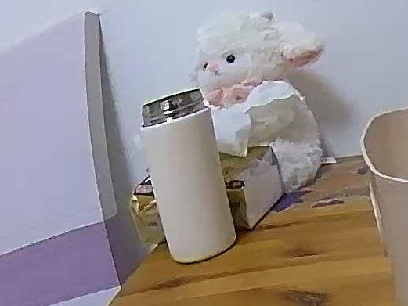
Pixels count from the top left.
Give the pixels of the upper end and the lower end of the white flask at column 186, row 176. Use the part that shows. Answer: column 172, row 94 and column 203, row 258
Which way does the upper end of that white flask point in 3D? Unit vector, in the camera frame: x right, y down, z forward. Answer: [-0.21, -0.96, -0.21]
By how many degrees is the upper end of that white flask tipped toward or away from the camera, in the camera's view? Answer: toward the camera by 14 degrees
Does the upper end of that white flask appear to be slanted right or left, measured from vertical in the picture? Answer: left
